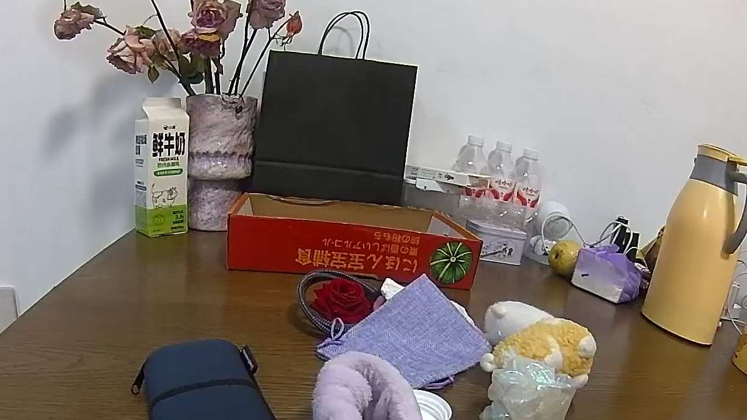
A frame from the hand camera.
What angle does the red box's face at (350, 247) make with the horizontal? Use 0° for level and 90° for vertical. 88 deg
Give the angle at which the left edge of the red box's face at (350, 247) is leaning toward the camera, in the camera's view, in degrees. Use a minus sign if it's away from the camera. 7
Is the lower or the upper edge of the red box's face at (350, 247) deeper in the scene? The lower edge
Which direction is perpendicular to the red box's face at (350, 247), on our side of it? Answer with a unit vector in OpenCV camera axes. (0.16, 0.20, -0.97)
